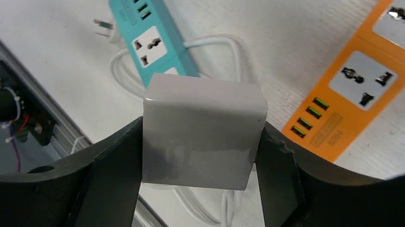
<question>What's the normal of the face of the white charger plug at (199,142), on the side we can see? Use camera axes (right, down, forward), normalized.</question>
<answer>(-0.01, 0.52, -0.86)</answer>
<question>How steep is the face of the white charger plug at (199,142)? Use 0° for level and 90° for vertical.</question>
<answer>34°</answer>
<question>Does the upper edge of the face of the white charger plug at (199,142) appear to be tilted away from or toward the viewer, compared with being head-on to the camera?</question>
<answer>toward</answer>
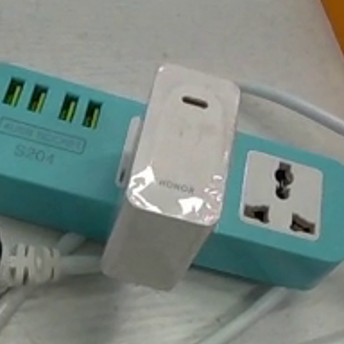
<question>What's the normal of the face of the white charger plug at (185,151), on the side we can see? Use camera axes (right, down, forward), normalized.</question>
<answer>(0.23, -0.48, -0.85)</answer>
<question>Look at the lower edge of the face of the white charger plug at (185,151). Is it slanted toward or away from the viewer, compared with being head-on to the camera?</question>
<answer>toward</answer>
